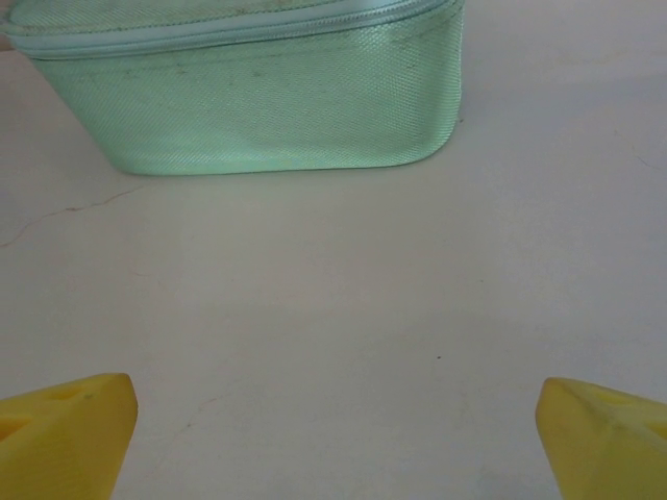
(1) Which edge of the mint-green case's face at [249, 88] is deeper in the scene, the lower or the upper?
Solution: lower
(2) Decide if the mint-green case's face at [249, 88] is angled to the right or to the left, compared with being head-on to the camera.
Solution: left
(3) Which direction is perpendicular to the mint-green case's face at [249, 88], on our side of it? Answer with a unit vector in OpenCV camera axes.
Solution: (-0.10, 0.81, -0.58)
